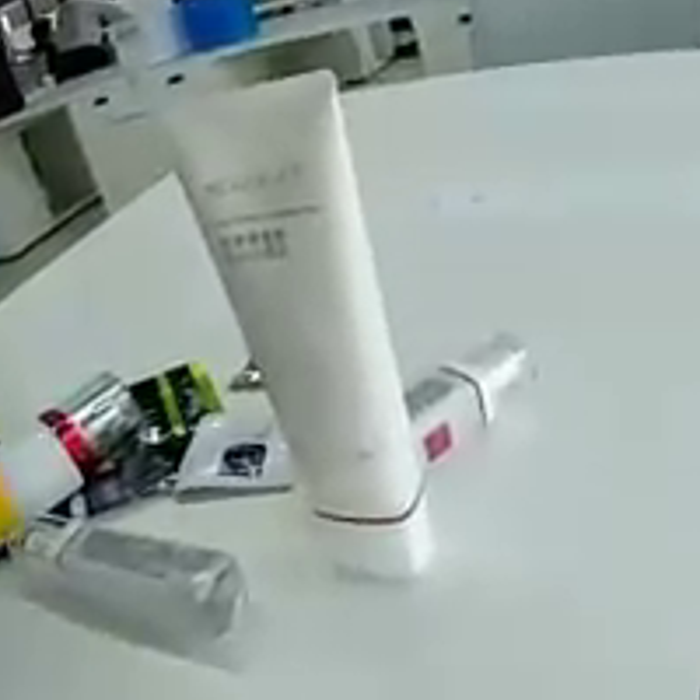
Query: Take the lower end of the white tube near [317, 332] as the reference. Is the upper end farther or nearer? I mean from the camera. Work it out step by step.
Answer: Ends: upper [235, 85]; lower [396, 580]
Axis, lower to upper (right, down, forward): (-0.26, -0.87, -0.42)
Result: Nearer
